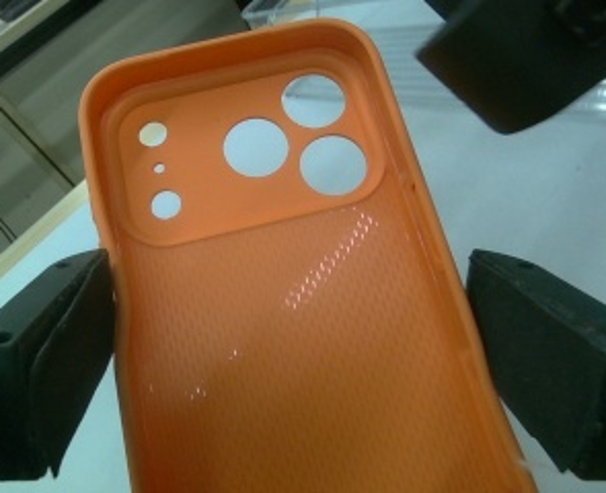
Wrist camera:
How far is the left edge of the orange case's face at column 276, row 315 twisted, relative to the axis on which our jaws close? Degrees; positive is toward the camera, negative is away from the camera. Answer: -4
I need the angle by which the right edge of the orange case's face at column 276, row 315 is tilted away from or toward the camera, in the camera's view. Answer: 0 degrees
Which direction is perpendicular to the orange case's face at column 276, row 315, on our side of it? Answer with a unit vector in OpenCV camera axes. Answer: (0.05, -0.29, -0.96)
